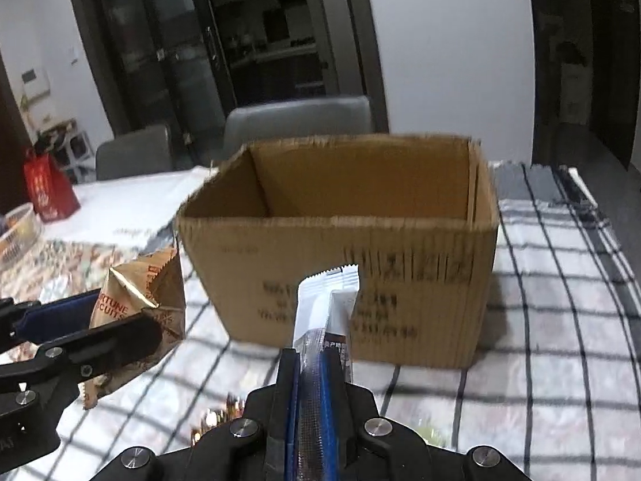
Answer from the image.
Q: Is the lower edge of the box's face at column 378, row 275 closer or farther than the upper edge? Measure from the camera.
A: Farther.
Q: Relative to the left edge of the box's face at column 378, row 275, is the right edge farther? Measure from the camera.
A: No.
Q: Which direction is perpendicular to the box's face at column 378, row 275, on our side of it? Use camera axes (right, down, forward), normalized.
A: [-0.28, 0.61, -0.74]
